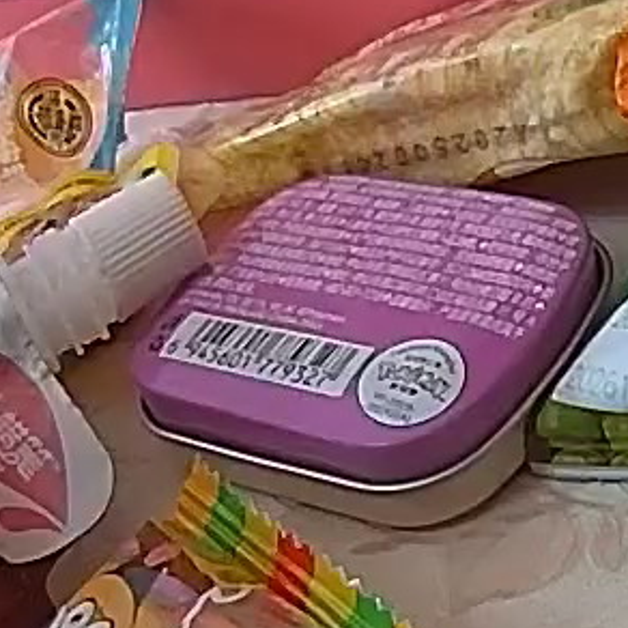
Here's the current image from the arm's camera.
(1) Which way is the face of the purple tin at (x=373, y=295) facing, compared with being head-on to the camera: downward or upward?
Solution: up
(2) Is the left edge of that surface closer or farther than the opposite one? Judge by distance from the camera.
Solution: farther
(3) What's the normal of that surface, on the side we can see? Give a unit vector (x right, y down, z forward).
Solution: (-0.32, -0.75, -0.58)
